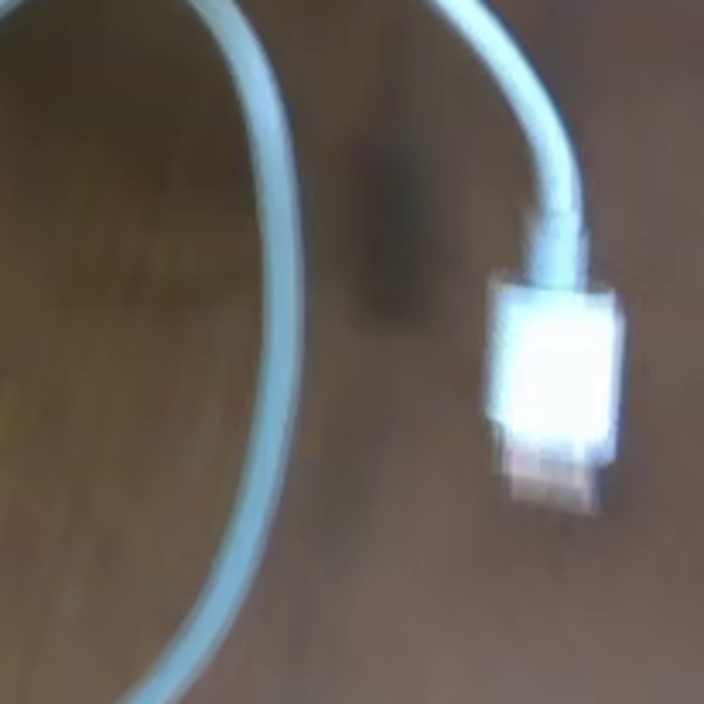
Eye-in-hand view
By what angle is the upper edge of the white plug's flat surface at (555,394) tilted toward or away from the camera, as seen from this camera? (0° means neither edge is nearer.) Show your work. Normal (right, down, forward): [-0.23, 0.05, -0.97]
Result: 4° toward
